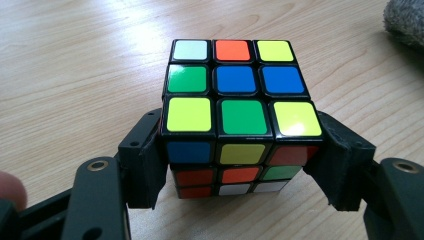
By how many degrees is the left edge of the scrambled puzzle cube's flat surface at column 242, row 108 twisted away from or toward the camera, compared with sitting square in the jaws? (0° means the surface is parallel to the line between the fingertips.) 3 degrees toward
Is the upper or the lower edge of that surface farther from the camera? upper
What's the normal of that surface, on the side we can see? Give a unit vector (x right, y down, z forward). x=0.06, y=-0.56, z=-0.83
